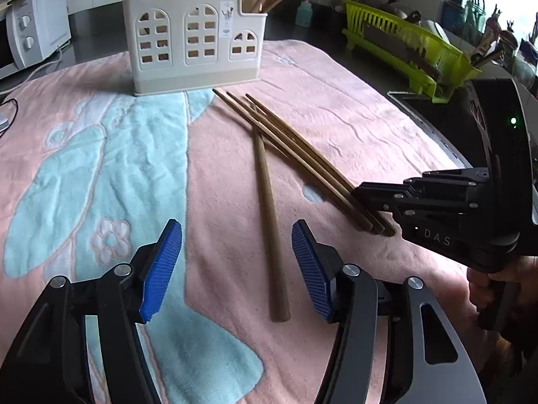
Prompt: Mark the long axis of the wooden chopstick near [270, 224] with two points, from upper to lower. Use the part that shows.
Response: [256, 126] and [281, 322]

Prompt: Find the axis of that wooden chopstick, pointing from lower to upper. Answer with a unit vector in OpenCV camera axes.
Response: (-0.12, -0.82, 0.55)

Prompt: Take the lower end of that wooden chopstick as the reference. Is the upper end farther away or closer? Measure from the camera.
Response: farther away

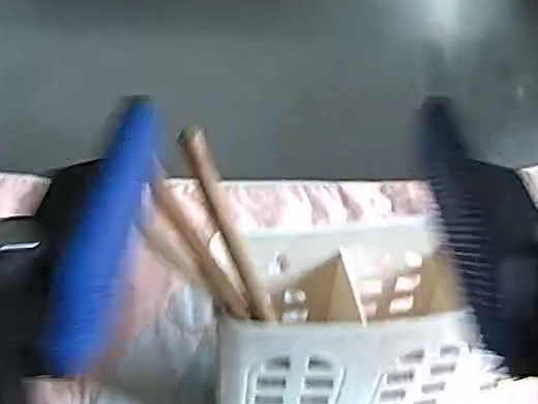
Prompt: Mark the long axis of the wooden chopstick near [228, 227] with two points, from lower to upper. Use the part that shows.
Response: [271, 324] and [188, 128]

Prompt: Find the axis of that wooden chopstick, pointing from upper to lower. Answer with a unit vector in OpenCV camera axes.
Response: (0.24, 0.71, 0.66)

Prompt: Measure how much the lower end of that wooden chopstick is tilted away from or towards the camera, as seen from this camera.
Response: away by 44°

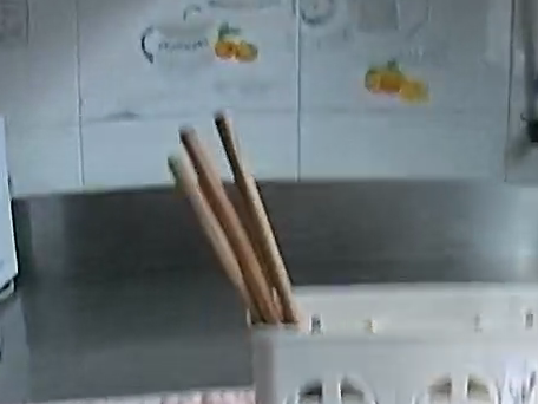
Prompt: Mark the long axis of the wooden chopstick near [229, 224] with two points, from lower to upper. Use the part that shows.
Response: [273, 323] and [185, 126]

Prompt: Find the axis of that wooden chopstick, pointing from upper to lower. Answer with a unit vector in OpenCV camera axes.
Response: (0.38, 0.90, 0.22)

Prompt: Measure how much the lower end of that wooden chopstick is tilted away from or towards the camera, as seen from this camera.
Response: away by 13°

